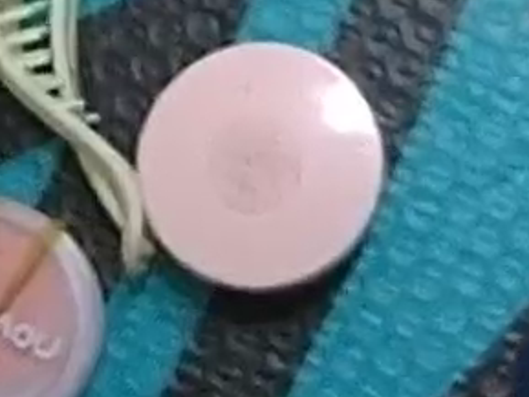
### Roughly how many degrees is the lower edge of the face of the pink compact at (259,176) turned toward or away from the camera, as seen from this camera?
8 degrees toward the camera.

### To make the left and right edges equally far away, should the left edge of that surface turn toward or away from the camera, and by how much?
Turn it 7 degrees toward the camera.

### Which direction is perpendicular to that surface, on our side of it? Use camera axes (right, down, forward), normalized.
x=-0.12, y=-0.12, z=-0.99

